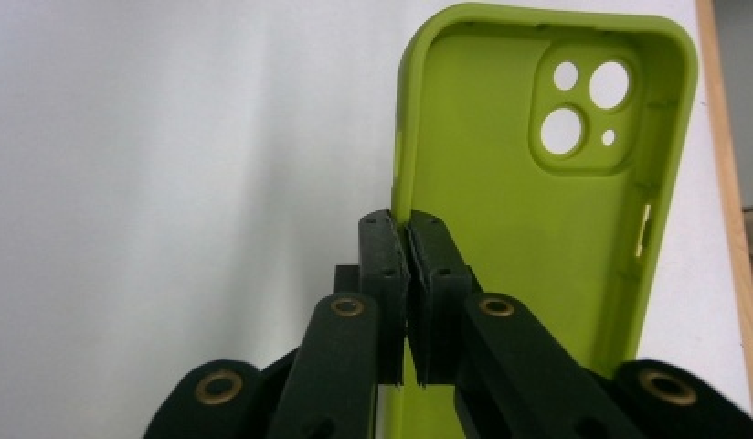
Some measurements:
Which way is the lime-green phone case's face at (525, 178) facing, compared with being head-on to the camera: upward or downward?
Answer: Down
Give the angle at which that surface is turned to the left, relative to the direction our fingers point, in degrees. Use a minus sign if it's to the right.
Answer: 3
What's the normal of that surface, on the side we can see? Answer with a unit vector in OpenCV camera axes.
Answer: x=-0.02, y=0.25, z=-0.97
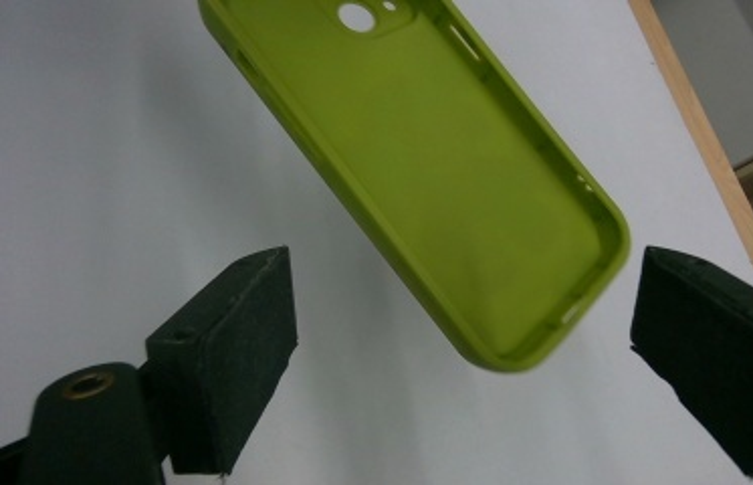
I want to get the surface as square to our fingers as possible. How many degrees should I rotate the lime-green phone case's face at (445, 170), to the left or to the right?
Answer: Turn it 19° left
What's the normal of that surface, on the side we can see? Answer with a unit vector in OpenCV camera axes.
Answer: x=0.17, y=-0.28, z=-0.94
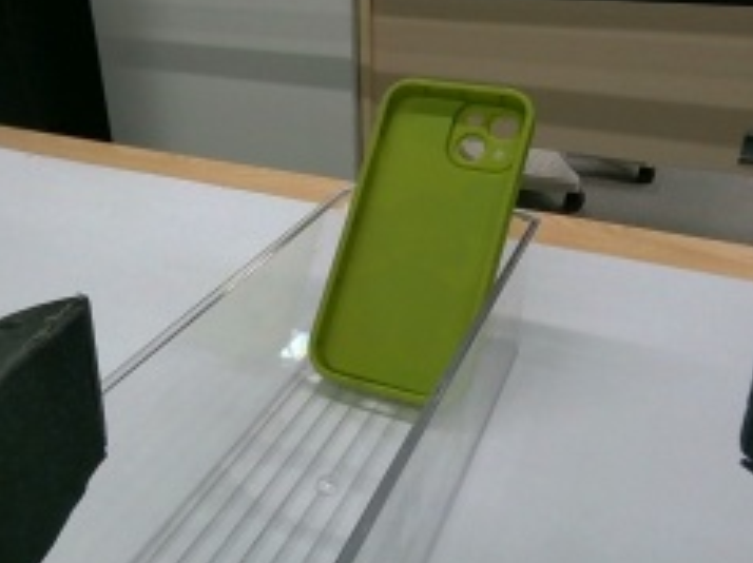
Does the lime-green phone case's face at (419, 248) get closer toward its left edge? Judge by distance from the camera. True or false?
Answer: False
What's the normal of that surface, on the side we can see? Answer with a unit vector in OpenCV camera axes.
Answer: x=-0.27, y=-0.26, z=-0.93
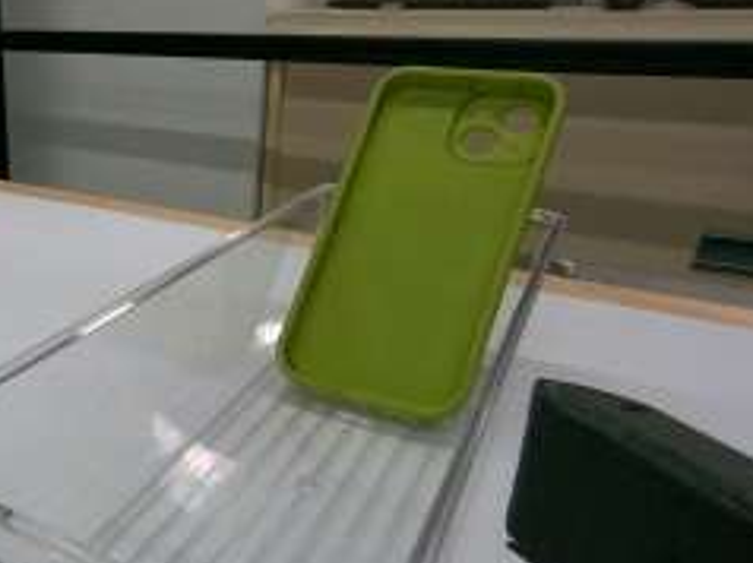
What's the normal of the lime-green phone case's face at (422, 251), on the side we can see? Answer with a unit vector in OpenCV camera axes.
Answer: x=-0.08, y=-0.42, z=-0.90
